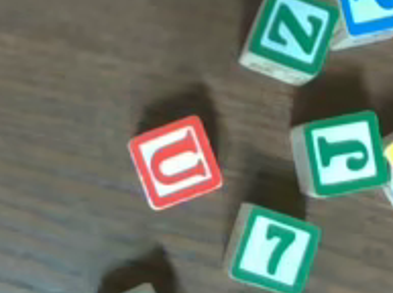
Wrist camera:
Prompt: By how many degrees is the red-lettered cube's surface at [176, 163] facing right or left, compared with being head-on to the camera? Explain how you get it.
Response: Normal (right, down, forward): (0.03, -0.05, -1.00)
Result: 0 degrees

